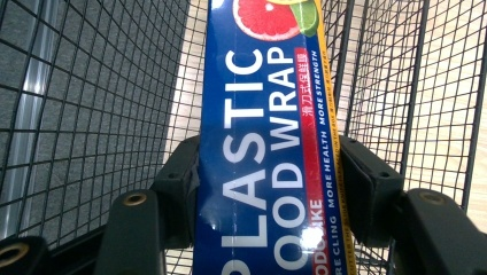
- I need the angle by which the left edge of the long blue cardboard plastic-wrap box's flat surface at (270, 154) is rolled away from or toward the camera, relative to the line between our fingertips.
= away from the camera by 2°
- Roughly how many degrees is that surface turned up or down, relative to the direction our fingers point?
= up by 34°
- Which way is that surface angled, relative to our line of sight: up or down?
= up
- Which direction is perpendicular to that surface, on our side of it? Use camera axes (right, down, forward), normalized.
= x=-0.04, y=-0.29, z=-0.96
